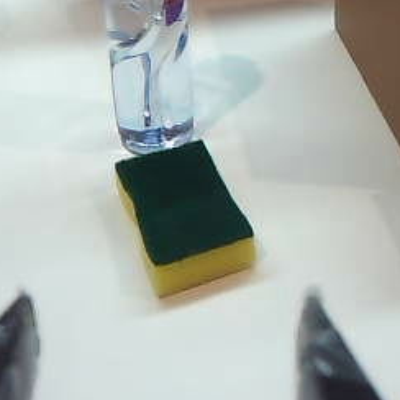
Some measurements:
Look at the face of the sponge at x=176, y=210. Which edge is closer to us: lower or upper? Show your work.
Normal (right, down, forward): (-0.05, -0.70, -0.72)
Result: Lower.
